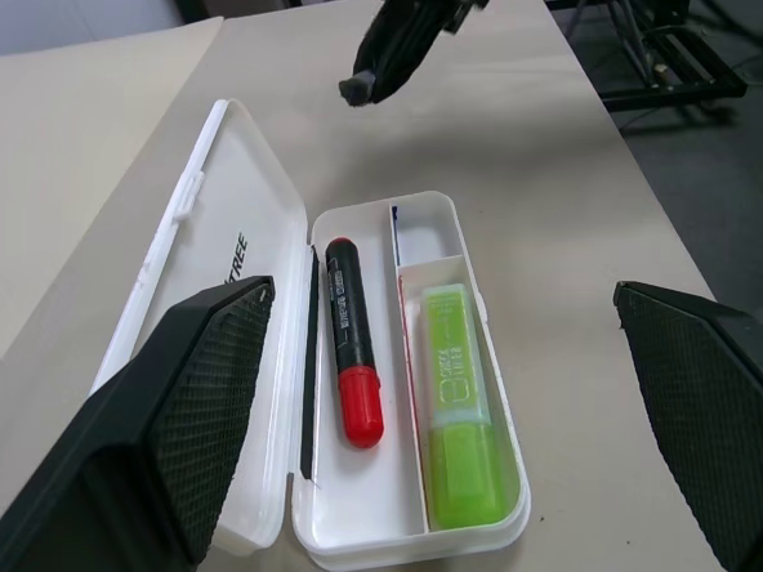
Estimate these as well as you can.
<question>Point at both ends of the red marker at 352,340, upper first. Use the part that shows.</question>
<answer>340,237 and 365,448</answer>
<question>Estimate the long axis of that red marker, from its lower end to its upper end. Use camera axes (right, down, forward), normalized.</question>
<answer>x=-0.13, y=-0.72, z=0.68</answer>
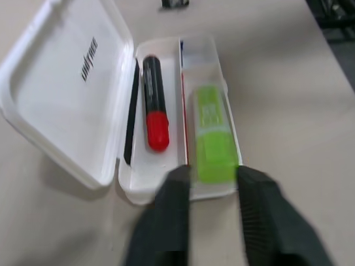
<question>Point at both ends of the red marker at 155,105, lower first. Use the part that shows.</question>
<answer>160,152 and 149,55</answer>
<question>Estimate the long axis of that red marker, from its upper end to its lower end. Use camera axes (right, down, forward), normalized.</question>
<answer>x=0.12, y=0.73, z=-0.68</answer>
